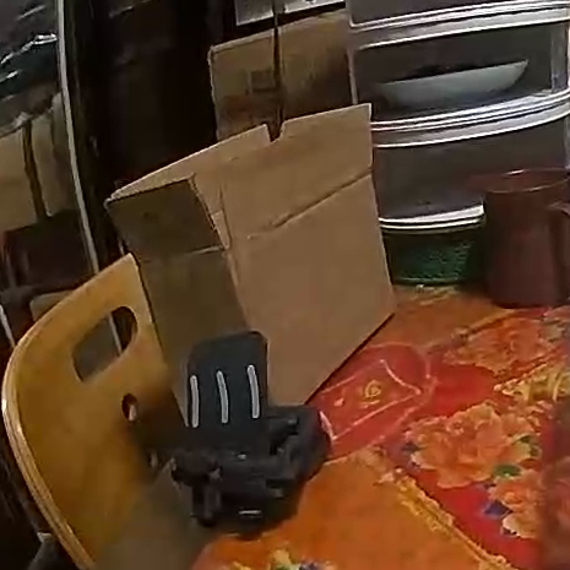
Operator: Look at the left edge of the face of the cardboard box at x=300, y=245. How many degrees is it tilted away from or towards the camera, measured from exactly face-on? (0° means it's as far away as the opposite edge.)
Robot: 52 degrees towards the camera
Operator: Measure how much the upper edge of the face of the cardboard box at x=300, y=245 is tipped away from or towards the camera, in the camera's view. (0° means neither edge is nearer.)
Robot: 4 degrees away from the camera
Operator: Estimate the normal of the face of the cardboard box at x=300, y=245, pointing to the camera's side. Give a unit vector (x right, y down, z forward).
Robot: [0.78, -0.03, -0.63]
